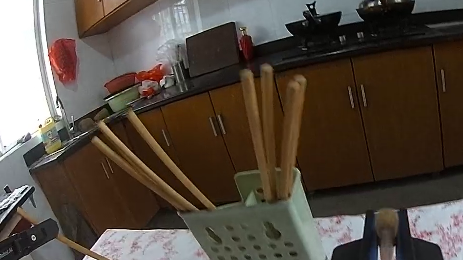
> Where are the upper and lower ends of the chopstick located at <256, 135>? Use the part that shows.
<246, 68> and <271, 201>
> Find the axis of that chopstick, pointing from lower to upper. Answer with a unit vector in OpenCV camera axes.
x=-0.19, y=-0.73, z=-0.66
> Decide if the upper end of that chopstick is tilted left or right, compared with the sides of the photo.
left
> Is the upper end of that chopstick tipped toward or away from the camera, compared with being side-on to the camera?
toward the camera
